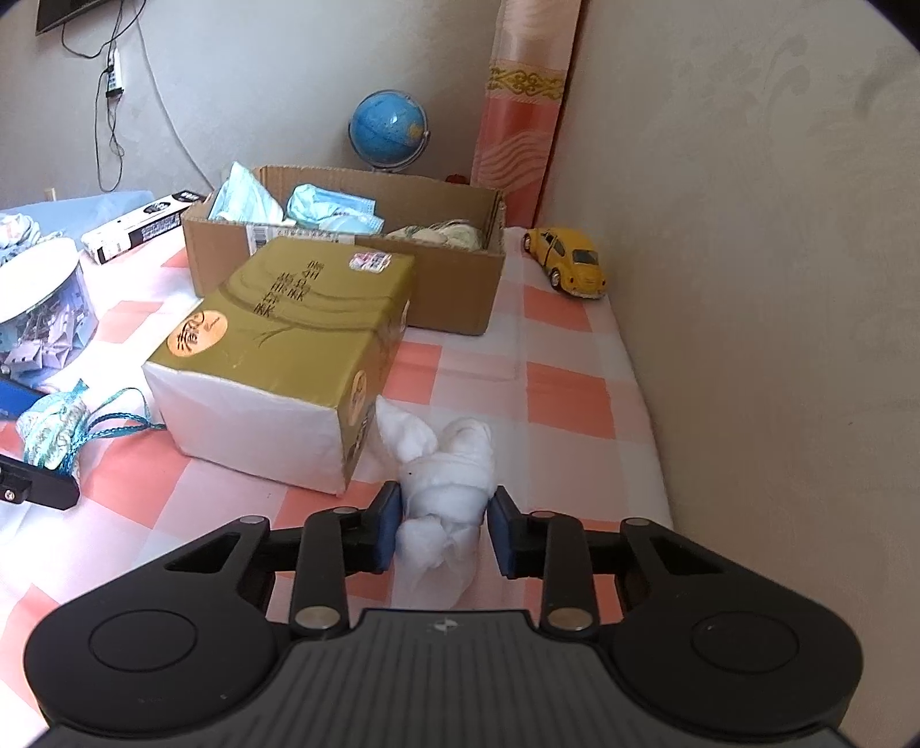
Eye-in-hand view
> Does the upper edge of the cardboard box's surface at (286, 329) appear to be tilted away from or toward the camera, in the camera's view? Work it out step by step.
Normal (right, down, forward): [0.17, -0.73, -0.66]
Result: away
